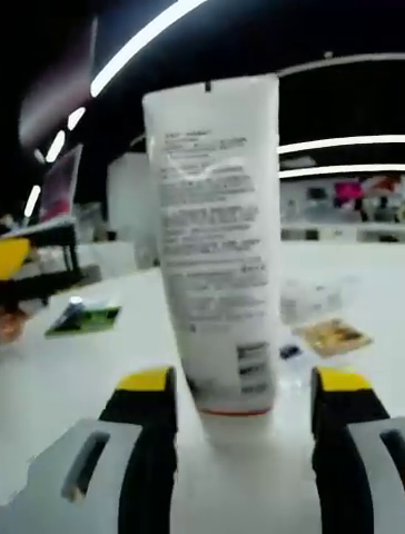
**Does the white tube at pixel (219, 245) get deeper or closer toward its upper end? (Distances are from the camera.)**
Closer

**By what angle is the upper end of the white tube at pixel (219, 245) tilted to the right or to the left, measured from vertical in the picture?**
Left by 5 deg

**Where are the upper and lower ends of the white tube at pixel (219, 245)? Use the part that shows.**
(209, 75) and (237, 416)

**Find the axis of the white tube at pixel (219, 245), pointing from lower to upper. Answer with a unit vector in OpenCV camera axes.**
x=-0.10, y=-0.98, z=-0.18

